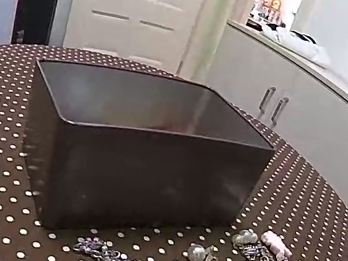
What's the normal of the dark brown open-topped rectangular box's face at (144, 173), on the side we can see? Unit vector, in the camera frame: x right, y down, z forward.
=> [0.42, 0.52, -0.74]
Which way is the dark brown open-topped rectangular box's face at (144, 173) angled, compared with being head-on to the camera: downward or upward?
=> Down.
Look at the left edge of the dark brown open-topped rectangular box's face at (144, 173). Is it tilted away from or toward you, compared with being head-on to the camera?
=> Toward.
